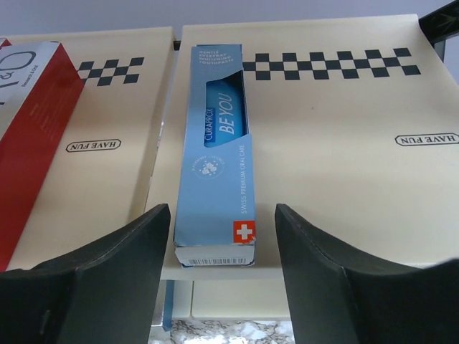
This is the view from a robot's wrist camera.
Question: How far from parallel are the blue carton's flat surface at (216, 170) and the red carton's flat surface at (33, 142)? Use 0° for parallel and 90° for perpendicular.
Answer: 90 degrees

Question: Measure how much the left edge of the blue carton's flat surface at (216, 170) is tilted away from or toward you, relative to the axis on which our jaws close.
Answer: 4 degrees away

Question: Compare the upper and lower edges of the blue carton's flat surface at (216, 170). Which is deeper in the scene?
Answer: Upper

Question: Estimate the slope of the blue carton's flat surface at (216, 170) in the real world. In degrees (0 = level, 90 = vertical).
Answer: 2 degrees

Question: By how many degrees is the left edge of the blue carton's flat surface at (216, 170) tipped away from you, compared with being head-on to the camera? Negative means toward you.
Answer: 8

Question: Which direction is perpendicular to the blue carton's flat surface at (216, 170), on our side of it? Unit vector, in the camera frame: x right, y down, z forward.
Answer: (-0.07, -0.60, -0.80)

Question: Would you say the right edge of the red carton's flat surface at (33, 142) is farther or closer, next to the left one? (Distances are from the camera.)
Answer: Farther

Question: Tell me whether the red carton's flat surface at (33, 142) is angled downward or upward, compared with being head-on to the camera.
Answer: Up

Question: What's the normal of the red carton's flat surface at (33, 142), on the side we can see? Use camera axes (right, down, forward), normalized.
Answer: (1.00, -0.08, -0.04)

